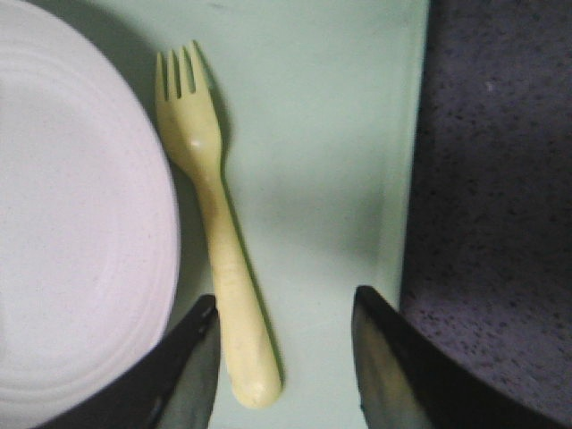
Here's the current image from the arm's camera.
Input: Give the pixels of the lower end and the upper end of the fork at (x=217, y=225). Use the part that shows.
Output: (x=264, y=407) and (x=170, y=45)
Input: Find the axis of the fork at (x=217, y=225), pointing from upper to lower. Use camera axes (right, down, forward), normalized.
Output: x=0.24, y=0.97, z=0.08
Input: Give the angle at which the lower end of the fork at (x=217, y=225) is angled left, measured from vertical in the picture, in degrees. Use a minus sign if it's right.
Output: -15
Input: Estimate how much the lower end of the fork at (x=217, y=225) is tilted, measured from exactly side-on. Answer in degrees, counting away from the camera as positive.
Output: 4
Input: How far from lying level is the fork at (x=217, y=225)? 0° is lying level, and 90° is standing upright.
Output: 1°.
